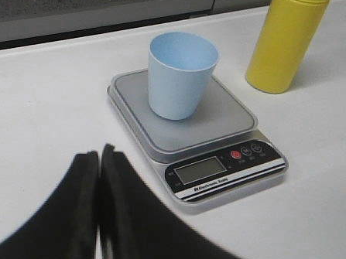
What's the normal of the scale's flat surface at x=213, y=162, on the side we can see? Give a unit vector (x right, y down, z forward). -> [0.22, -0.62, -0.75]
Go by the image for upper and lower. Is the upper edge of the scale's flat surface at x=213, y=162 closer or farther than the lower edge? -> farther
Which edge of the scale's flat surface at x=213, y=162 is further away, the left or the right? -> right
